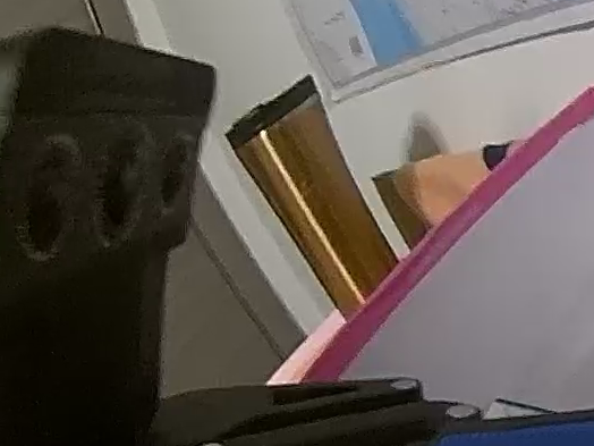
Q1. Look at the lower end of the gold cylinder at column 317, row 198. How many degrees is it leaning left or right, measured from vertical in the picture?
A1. 29 deg right.

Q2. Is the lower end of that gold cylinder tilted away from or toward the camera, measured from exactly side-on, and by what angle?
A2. 15 deg away from the camera.

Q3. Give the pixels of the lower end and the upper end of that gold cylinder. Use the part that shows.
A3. column 374, row 295 and column 267, row 99

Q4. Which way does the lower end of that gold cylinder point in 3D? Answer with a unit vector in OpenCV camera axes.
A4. [0.54, 0.80, 0.26]

